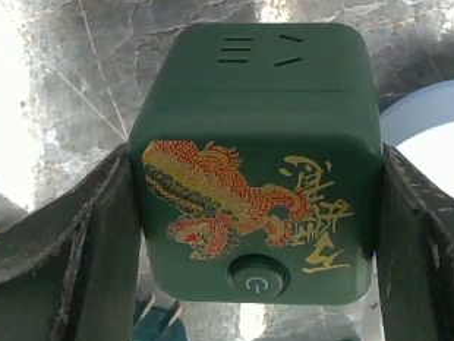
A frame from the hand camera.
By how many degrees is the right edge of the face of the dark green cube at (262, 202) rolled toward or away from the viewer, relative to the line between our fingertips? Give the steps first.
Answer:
Normal (right, down, forward): x=-0.12, y=0.60, z=-0.79
Line between the fingertips: x=1.00, y=0.00, z=-0.08
Result: 4 degrees toward
